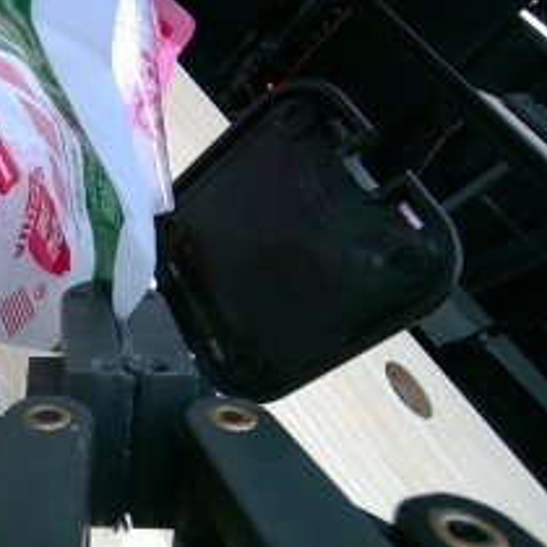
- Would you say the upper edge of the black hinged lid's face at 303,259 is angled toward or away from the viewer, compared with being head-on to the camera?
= Away
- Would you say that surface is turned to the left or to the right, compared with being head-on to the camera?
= Left
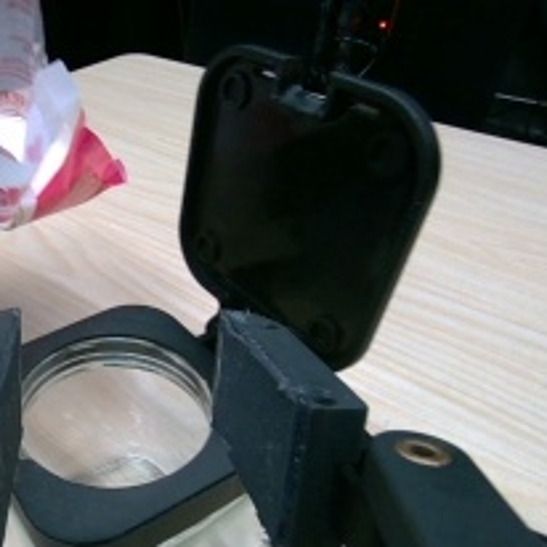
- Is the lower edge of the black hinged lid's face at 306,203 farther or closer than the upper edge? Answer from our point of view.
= Farther
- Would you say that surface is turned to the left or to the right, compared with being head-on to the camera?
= Left
